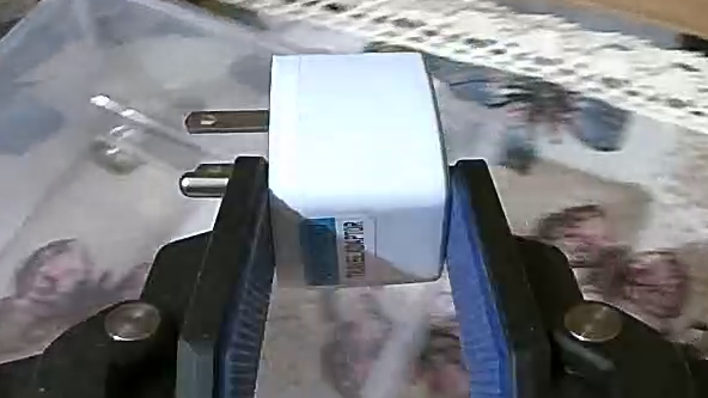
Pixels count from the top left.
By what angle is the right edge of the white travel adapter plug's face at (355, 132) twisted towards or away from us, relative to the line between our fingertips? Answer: 0°
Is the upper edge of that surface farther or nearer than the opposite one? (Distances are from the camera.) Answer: farther
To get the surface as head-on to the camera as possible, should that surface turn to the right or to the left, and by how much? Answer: turn it 1° to the left
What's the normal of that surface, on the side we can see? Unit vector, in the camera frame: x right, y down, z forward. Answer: x=0.01, y=-0.57, z=-0.82
